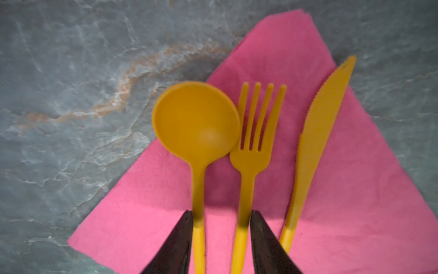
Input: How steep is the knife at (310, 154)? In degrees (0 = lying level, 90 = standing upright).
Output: 0°
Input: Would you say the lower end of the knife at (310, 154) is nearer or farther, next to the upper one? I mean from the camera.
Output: Farther
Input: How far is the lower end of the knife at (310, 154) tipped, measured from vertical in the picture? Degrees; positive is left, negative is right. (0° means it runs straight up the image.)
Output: 16
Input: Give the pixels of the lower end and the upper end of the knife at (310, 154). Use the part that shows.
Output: (282, 249) and (340, 55)
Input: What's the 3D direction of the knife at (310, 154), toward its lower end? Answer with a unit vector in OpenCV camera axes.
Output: [-0.09, 0.93, 0.36]
